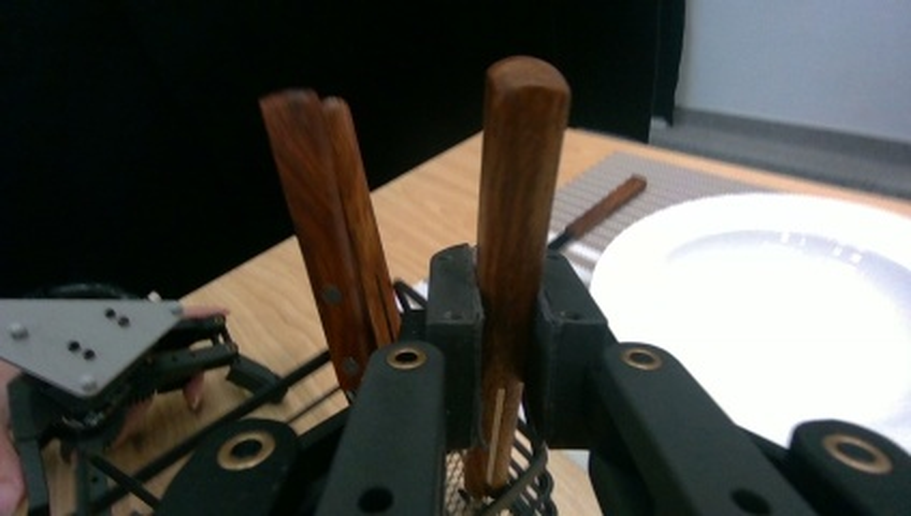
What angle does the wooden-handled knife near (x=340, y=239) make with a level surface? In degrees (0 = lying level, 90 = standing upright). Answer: 71°
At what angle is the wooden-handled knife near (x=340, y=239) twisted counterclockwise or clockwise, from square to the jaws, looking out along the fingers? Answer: 11° CCW
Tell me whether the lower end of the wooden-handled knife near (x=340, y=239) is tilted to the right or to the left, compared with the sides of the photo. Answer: Right
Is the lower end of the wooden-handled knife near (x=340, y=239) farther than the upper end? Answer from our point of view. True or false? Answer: True
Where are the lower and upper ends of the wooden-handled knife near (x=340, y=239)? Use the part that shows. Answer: (x=379, y=382) and (x=299, y=88)
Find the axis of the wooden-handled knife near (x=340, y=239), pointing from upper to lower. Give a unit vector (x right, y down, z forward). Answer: [0.19, 0.94, 0.27]
